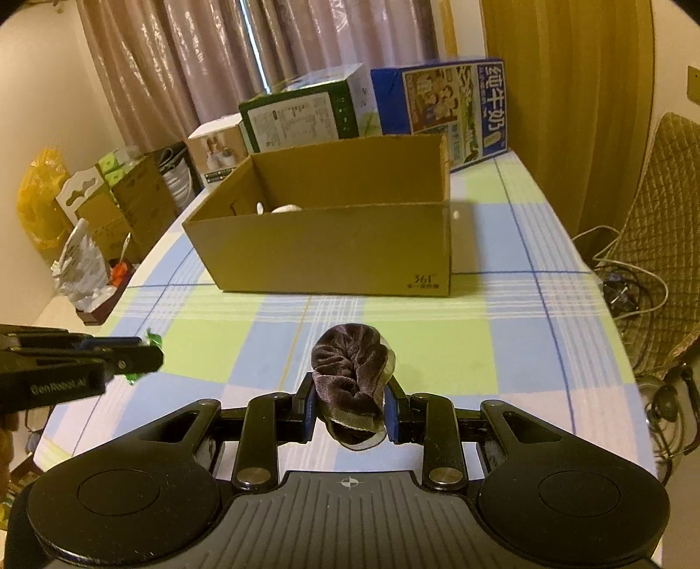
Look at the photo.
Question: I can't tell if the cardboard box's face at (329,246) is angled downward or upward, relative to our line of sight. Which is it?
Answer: down

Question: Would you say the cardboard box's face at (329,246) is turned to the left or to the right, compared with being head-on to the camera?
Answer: left

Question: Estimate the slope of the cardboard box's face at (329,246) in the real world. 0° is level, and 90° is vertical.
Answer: 88°

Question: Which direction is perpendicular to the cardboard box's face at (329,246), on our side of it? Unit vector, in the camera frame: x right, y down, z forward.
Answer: (-0.21, 0.71, -0.67)

